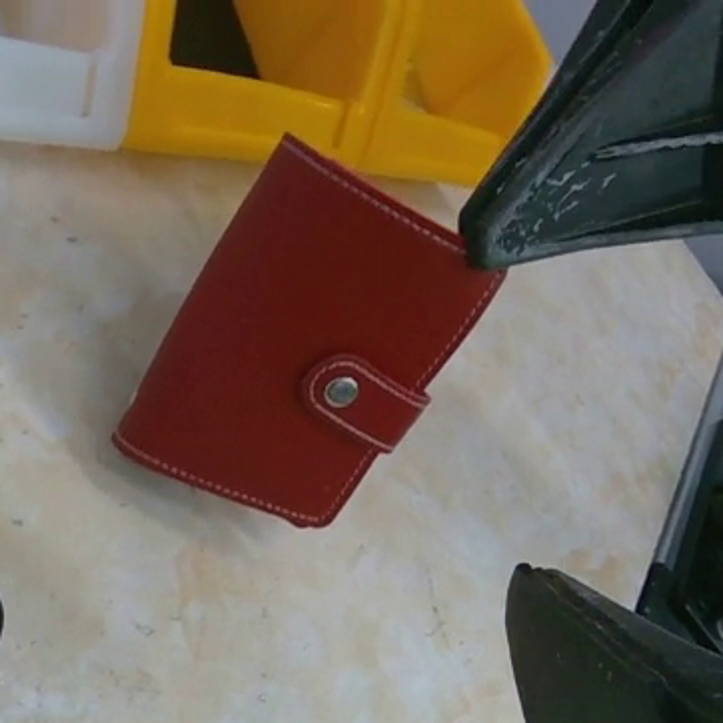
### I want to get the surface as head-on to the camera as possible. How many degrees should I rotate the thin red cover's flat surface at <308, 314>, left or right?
Turn it 4° right.

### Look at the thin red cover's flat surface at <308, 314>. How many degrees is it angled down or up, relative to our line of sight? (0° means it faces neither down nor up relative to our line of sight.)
16° down.

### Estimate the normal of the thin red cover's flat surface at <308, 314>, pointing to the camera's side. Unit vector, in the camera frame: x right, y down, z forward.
(-0.01, 0.33, -0.94)

